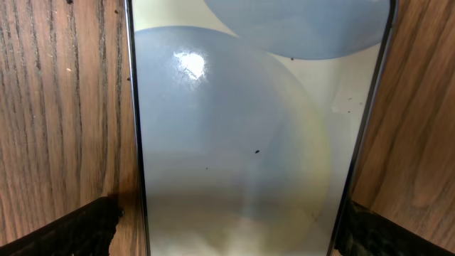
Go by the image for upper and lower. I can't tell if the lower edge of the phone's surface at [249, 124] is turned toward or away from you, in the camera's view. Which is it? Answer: away
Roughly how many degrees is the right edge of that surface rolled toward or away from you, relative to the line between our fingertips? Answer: 0°
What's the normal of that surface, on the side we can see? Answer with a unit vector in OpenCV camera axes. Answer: (0.00, 0.31, -0.95)
